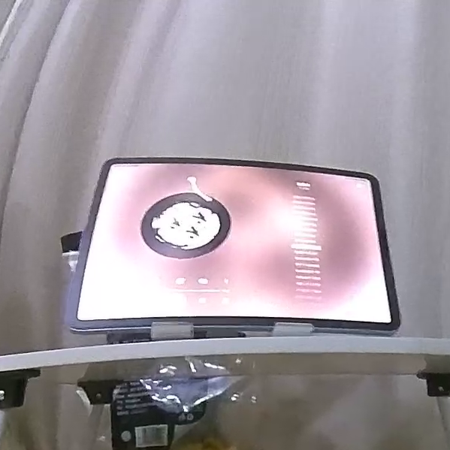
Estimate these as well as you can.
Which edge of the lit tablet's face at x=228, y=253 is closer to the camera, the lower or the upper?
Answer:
the lower edge
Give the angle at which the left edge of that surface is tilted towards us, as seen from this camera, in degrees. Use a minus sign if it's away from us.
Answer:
8
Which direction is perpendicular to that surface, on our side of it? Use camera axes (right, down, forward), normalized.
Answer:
(0.10, -0.67, -0.73)
